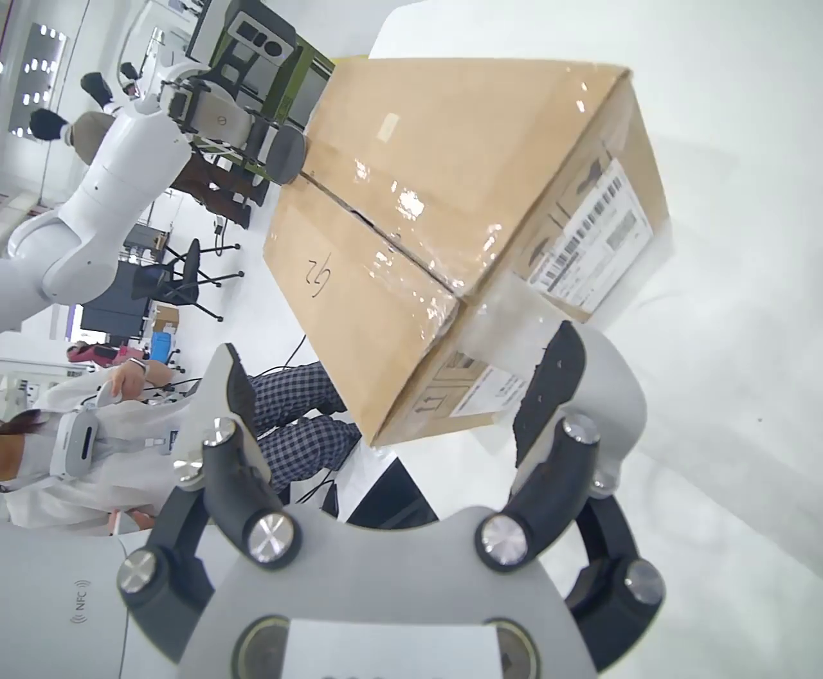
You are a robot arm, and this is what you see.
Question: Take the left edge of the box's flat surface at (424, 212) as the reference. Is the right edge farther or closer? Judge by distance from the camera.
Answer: closer

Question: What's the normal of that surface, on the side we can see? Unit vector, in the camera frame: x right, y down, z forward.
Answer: (-0.68, -0.08, -0.73)

